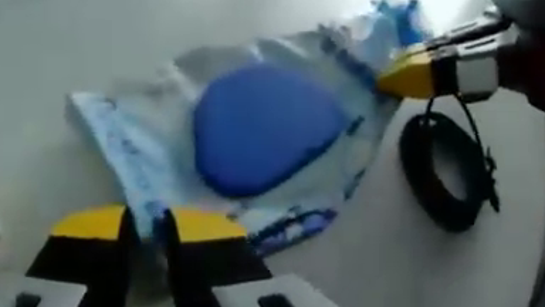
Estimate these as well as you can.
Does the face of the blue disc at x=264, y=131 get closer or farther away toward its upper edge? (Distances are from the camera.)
farther away
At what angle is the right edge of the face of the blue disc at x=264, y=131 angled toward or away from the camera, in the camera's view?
away by 25 degrees
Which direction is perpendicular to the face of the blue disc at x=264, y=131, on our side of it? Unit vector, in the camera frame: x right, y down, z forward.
x=0.40, y=-0.44, z=-0.80
